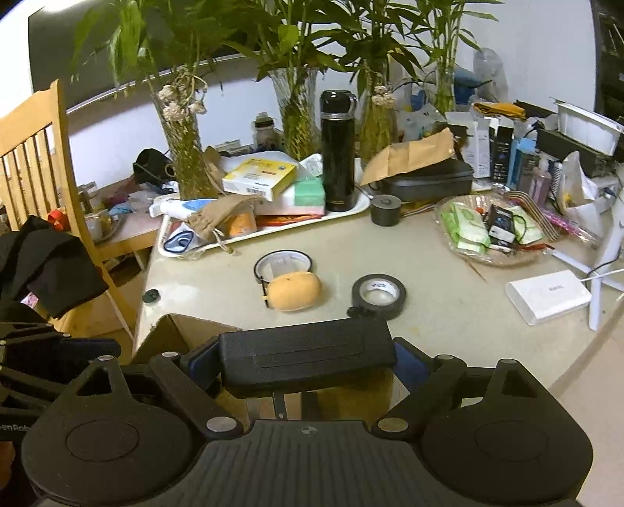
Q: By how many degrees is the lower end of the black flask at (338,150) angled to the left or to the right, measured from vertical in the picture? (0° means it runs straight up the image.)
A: 1 degree right
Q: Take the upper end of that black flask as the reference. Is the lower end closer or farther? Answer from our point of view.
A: farther
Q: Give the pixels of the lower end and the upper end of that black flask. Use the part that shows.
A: (339,211) and (336,90)
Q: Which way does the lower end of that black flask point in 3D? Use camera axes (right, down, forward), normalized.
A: [0.05, 0.81, 0.58]
